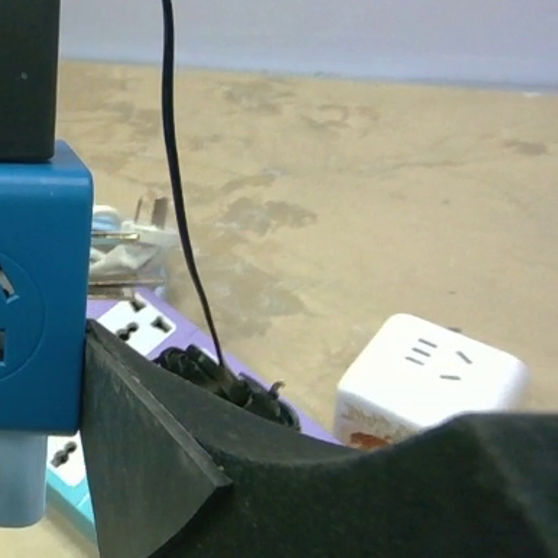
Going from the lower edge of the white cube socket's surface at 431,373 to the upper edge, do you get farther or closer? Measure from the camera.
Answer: Farther
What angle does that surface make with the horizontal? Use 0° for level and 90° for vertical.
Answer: 2 degrees
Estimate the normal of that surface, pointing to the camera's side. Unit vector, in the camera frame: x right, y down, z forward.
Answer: [-0.01, -0.67, -0.74]
